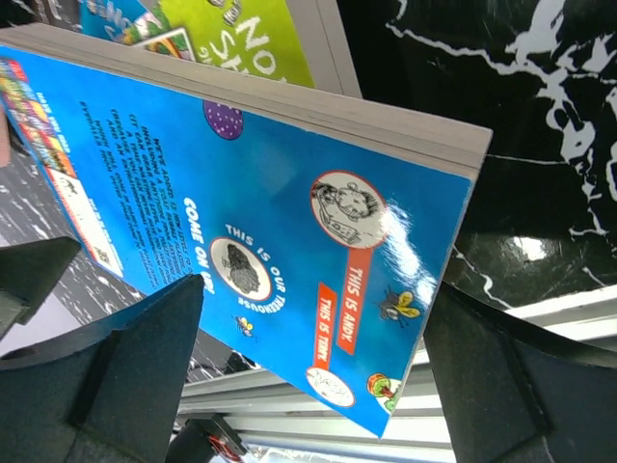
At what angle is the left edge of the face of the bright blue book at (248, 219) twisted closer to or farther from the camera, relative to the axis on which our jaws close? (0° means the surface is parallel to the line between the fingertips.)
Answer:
31 deg farther
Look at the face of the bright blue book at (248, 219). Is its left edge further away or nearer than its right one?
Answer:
Further away
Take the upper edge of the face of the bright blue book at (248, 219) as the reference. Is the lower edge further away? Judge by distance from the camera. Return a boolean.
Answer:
True
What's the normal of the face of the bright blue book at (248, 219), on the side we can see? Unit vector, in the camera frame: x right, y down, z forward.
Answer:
[-0.51, 0.53, -0.67]
